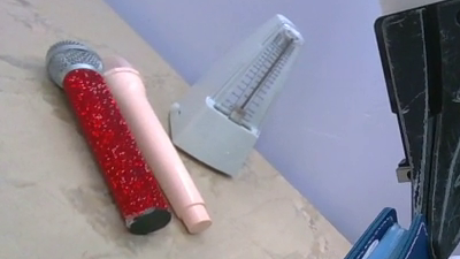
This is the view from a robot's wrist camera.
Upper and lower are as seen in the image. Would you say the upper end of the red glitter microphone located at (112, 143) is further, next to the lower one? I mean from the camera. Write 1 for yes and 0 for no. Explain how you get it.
Ends: upper (62, 41); lower (154, 231)
Axis, lower to upper (right, down, forward): [-0.39, -0.69, 0.61]
Result: 1
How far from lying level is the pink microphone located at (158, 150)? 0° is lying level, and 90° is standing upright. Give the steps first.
Ends: upper (109, 57); lower (202, 231)
Axis, lower to upper (right, down, forward): [-0.41, -0.75, 0.52]
Up: [0.60, -0.71, -0.37]
Result: 6°
